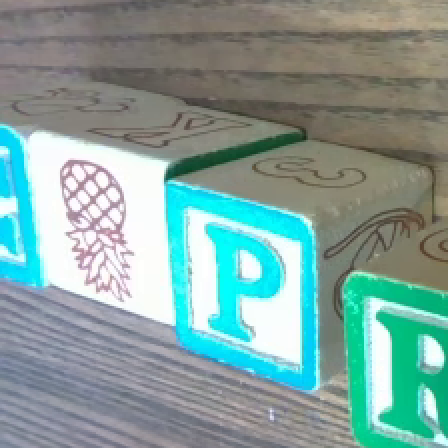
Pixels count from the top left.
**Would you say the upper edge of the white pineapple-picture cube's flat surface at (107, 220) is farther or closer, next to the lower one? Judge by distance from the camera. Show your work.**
Normal (right, down, forward): x=-0.74, y=0.30, z=-0.60
Result: Closer

